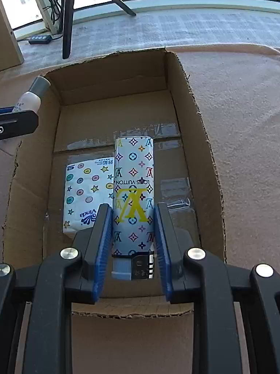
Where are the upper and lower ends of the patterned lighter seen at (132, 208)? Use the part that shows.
(132, 136) and (132, 280)

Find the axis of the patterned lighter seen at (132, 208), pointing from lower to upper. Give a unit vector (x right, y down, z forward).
x=-0.01, y=-0.97, z=0.23

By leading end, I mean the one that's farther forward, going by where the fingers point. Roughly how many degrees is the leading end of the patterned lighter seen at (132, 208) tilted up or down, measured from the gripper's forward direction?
53° up

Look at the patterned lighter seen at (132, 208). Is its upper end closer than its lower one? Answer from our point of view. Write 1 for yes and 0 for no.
0

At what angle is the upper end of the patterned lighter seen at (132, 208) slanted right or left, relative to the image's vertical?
0°

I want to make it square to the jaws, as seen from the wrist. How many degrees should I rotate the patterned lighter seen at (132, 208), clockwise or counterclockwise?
0°

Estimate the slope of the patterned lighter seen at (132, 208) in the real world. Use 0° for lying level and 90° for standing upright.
9°

